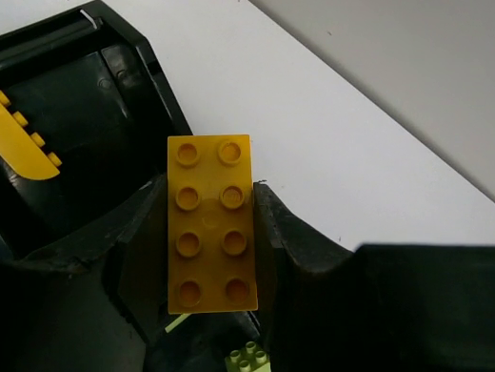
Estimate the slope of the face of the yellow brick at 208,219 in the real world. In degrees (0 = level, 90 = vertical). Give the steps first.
Normal (right, down, forward): x=0.11, y=-0.16, z=-0.98
Up: x=0.51, y=0.10, z=-0.86
Result: 29 degrees.
